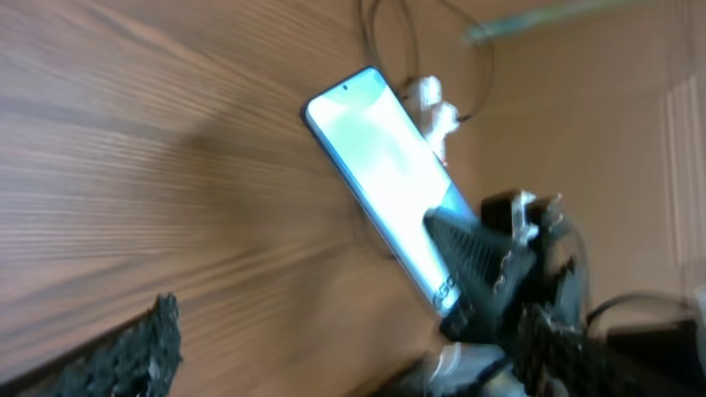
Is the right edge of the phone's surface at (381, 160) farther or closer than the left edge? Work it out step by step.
Normal (right, down, forward): (0.56, -0.21, -0.80)
Result: farther
